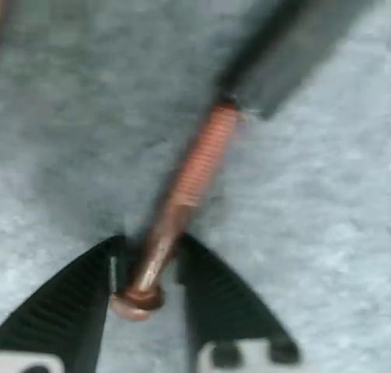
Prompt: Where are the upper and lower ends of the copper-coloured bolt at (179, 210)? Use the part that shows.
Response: (229, 102) and (127, 319)

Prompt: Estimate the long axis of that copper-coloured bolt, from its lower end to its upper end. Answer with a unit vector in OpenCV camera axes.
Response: x=0.41, y=-0.88, z=-0.23

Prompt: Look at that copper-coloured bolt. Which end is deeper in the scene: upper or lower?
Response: The lower end

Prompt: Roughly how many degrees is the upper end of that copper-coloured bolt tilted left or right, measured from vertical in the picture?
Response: 25° right

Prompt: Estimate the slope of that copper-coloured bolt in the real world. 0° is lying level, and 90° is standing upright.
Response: 9°

